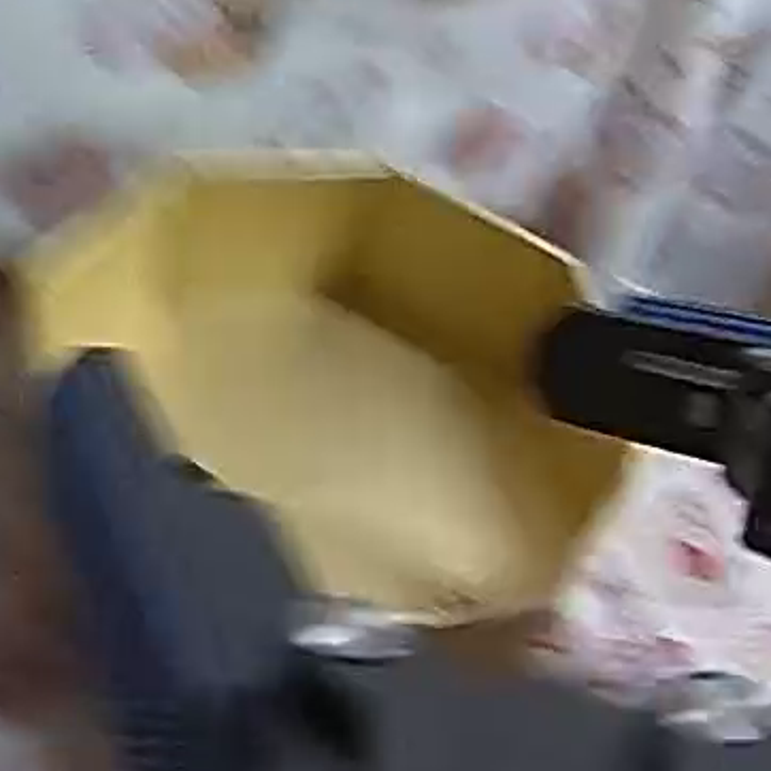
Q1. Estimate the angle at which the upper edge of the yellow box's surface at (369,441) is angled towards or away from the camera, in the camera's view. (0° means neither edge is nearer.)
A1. 41 deg away

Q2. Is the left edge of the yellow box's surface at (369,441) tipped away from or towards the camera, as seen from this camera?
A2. towards

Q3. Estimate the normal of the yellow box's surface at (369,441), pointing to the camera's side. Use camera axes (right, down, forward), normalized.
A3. [0.27, -0.66, -0.70]

